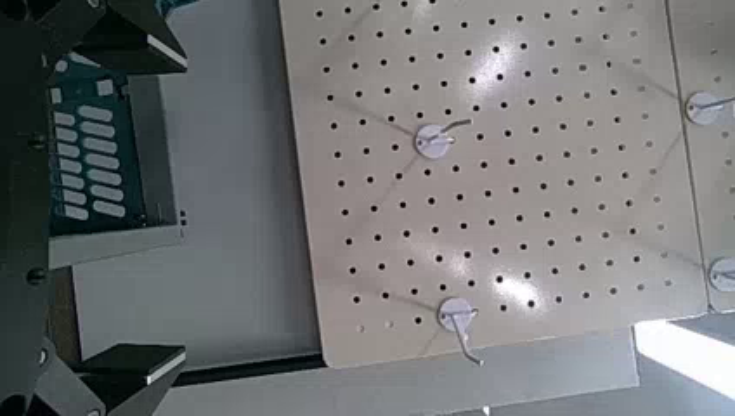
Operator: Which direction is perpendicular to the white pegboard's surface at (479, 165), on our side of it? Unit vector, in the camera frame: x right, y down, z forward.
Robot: (0.02, -0.02, -1.00)
